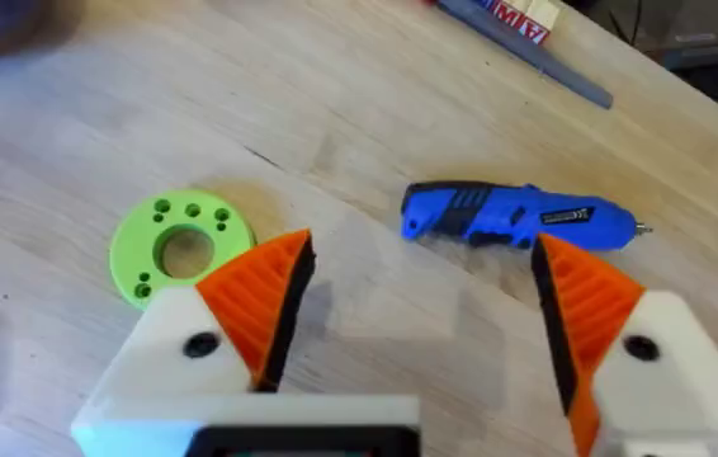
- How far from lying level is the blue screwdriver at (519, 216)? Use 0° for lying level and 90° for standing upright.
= 5 degrees
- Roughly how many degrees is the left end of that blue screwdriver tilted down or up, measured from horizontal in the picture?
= Up by 4 degrees
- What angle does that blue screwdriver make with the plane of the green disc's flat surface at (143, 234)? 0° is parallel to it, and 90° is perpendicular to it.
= 5 degrees
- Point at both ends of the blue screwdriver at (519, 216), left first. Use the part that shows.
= (401, 207) and (651, 226)
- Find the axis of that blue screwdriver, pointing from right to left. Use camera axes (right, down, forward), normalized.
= x=-1.00, y=-0.07, z=-0.06
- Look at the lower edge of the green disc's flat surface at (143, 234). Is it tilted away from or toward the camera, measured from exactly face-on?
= Toward
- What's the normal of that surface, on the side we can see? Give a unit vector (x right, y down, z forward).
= x=0.16, y=-0.24, z=-0.96
